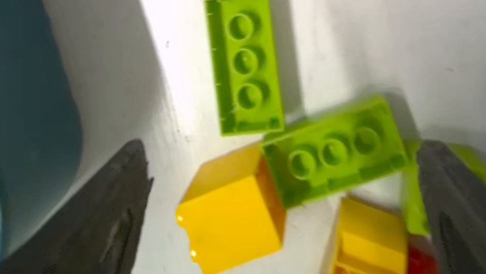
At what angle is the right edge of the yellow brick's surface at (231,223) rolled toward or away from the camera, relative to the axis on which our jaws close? 7 degrees toward.
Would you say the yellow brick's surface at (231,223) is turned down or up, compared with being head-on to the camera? Down.
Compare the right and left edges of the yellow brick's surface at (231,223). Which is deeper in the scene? Left.
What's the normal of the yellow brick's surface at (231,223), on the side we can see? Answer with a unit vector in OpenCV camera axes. x=-0.21, y=0.42, z=-0.88
